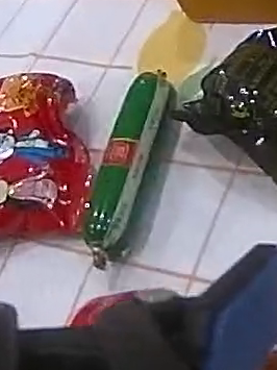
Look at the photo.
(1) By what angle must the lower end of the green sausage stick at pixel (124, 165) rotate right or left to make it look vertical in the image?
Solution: turn it right by 18 degrees
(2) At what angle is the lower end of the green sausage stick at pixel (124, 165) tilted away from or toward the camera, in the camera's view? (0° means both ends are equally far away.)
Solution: toward the camera by 28 degrees
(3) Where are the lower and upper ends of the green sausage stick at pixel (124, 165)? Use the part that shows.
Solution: (94, 261) and (157, 70)
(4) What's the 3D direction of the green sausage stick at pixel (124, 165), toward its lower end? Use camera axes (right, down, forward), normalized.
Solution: (-0.28, 0.85, -0.45)
